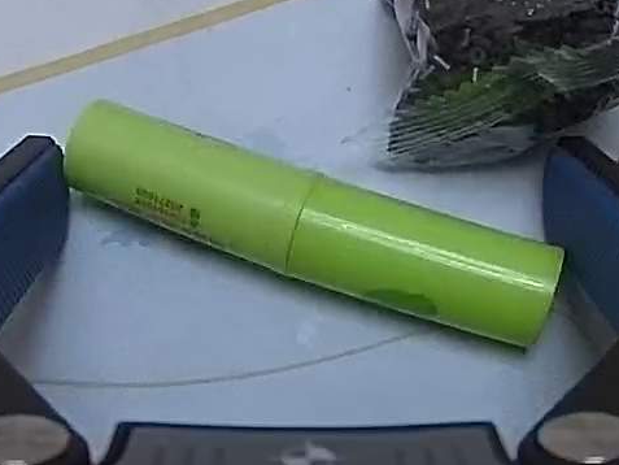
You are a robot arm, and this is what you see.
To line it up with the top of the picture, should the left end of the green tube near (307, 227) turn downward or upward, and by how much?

Turn it down by 19°

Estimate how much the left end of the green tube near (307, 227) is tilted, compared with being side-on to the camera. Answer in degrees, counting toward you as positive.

-7

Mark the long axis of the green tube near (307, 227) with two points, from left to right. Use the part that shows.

(67, 138) and (551, 303)

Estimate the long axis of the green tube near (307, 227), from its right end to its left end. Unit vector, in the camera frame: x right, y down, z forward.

(-0.94, -0.33, 0.11)

